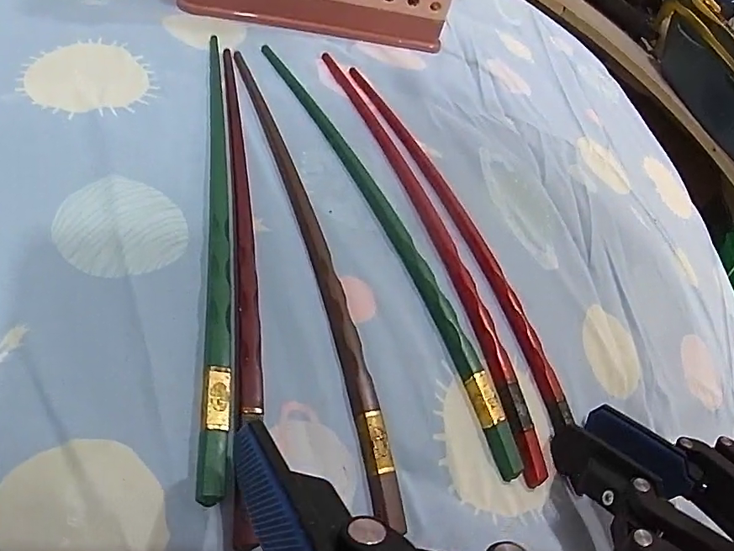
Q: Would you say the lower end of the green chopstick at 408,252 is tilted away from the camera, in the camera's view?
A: no
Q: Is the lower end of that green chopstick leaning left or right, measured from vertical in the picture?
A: right
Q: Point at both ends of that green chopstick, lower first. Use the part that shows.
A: 515,479 and 262,46
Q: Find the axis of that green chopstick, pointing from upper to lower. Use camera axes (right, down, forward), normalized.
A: x=0.45, y=0.80, z=-0.40
